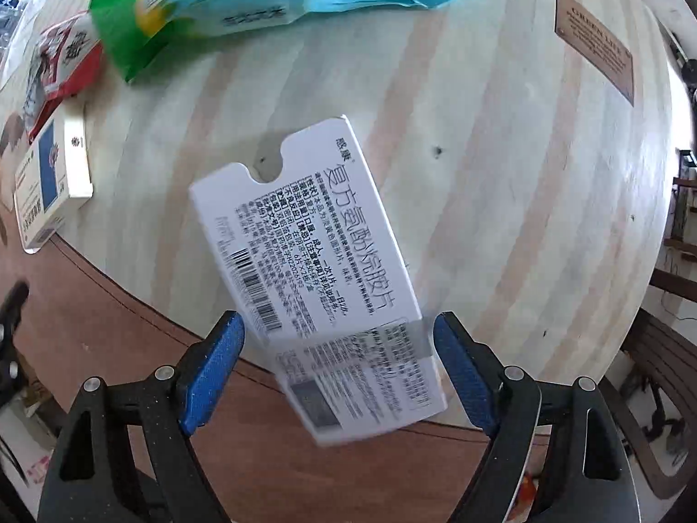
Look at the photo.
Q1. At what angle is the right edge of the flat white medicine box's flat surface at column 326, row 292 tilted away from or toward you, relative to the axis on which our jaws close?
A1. 4 degrees toward me.

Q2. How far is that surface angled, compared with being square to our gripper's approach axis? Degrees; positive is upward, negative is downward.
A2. 3

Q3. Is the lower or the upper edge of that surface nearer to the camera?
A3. The upper edge.

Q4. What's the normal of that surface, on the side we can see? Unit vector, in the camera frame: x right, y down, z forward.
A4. x=-0.04, y=0.28, z=-0.96

